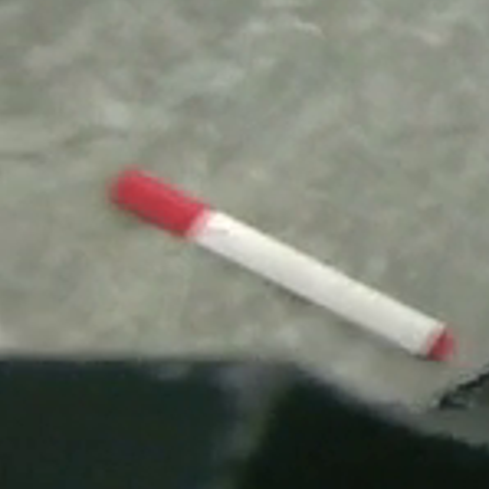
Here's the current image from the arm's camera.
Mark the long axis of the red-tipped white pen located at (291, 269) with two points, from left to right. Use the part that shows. (114, 181) and (454, 351)
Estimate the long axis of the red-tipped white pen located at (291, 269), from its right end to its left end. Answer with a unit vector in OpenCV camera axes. x=-0.85, y=-0.51, z=0.13
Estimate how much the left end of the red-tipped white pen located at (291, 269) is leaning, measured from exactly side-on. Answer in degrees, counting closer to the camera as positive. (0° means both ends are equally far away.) -6
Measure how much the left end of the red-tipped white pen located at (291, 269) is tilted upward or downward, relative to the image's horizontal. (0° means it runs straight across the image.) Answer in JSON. {"direction": "up", "degrees": 27}
